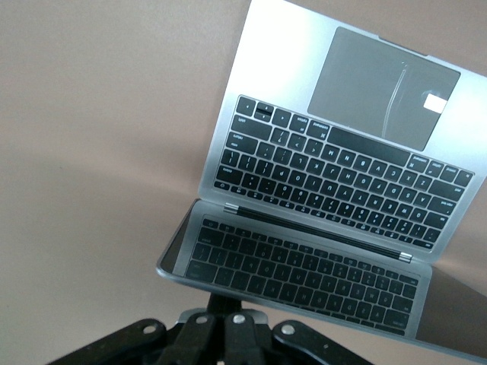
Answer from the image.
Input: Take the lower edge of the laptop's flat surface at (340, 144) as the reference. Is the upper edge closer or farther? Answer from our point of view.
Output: closer
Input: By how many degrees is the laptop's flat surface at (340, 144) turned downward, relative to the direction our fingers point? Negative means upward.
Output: 13
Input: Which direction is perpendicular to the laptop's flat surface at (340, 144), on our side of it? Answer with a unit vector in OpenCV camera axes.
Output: [0.02, 0.29, -0.96]
